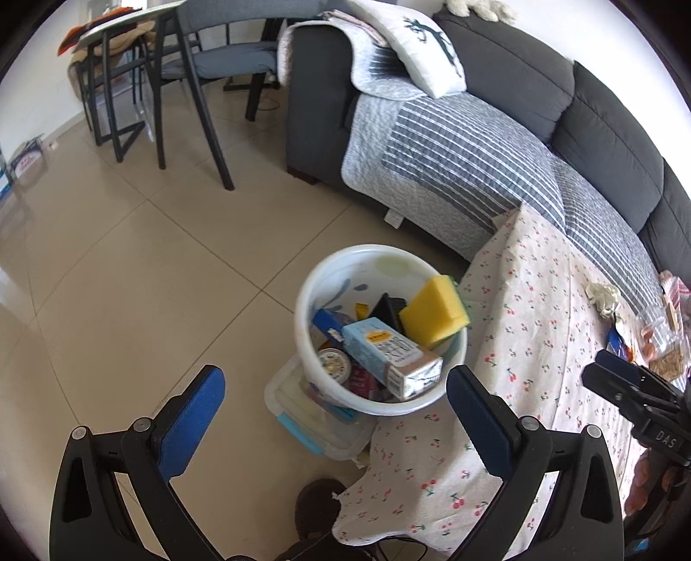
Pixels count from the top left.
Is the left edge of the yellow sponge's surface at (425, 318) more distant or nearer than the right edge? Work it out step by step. Normal (right, down, forward): x=-0.93, y=0.02, z=-0.35
Result: More distant
